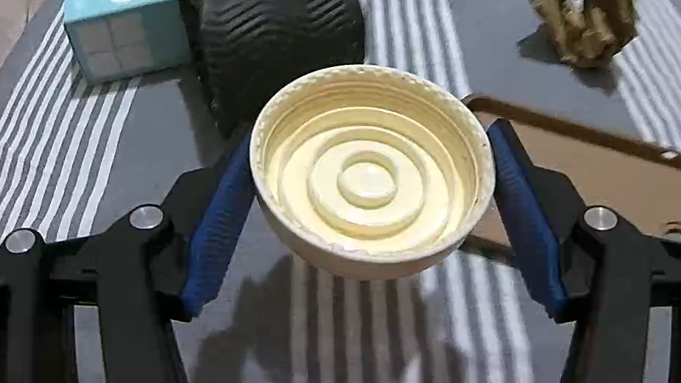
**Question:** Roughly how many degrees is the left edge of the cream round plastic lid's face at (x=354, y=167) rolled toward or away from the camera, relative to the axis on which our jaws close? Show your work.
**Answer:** Normal (right, down, forward): [0.07, -0.39, -0.92]
Line between the fingertips: [1.00, 0.01, -0.05]
Result: 6° toward the camera

